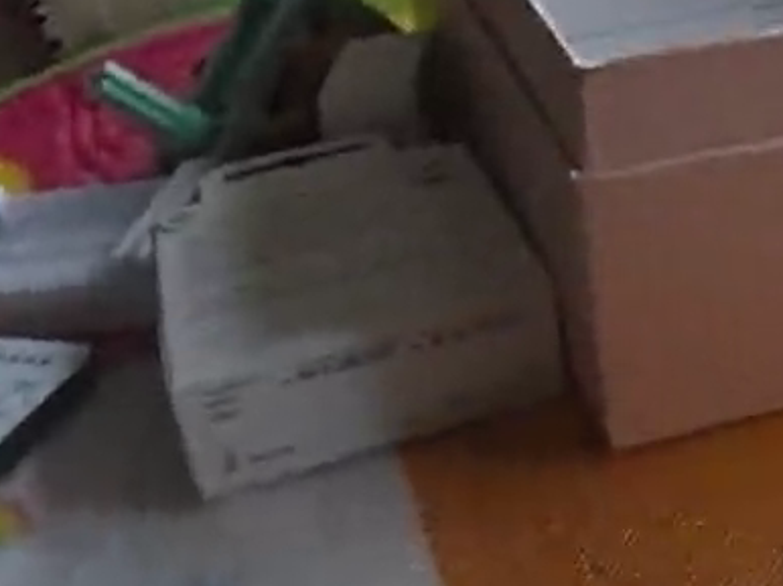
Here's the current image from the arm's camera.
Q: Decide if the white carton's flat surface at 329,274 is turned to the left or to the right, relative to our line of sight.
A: Left
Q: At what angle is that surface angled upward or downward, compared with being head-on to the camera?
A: Up by 61°
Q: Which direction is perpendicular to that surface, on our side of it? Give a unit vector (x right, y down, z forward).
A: [-0.15, -0.86, -0.50]
